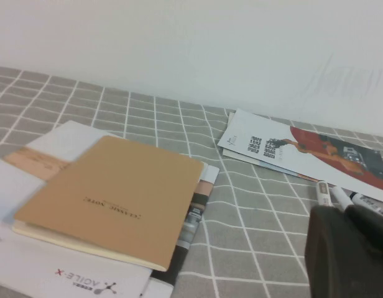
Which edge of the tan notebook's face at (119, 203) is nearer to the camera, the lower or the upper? lower
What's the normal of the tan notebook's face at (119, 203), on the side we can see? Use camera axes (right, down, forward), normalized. (0.21, -0.88, -0.43)
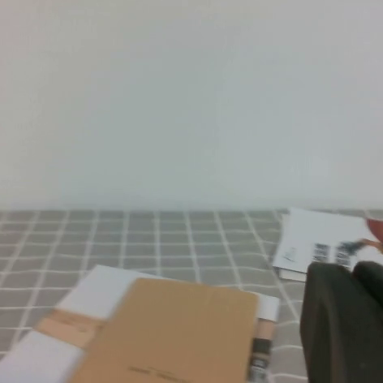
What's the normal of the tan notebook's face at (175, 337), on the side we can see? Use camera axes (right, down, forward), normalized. (0.03, -0.94, -0.35)
